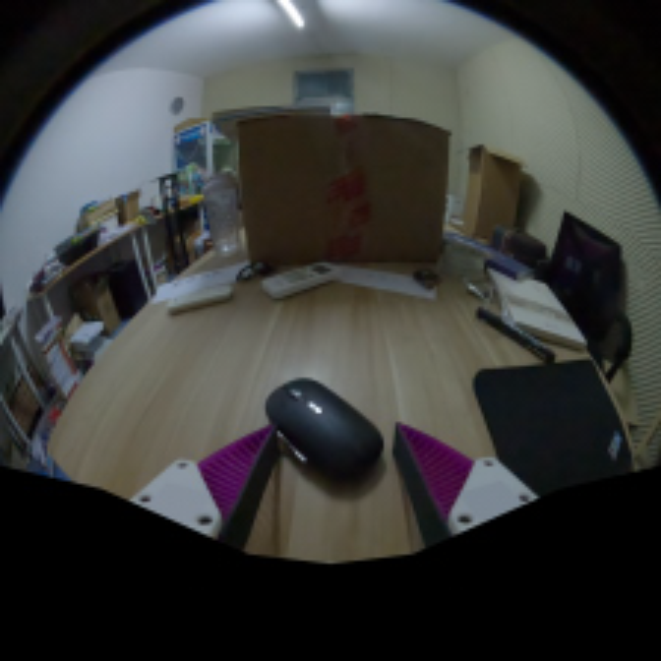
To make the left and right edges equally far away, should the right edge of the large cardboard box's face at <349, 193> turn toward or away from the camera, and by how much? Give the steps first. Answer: Normal (right, down, forward): (0.07, 0.58, -0.81)
Result: turn it toward the camera by 8°
